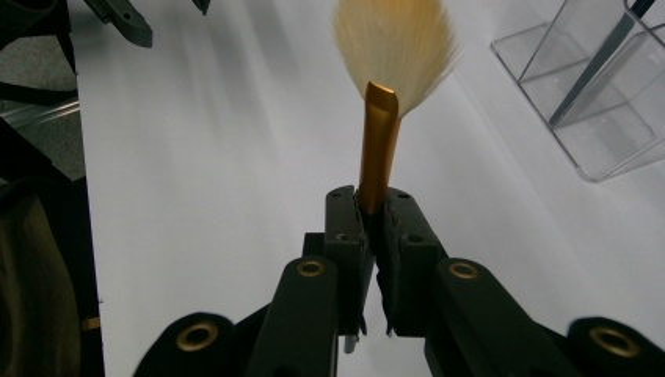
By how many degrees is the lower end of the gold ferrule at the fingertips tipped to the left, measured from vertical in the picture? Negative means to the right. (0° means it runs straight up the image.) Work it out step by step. Ends: lower (371, 214); upper (385, 83)
Result: 6
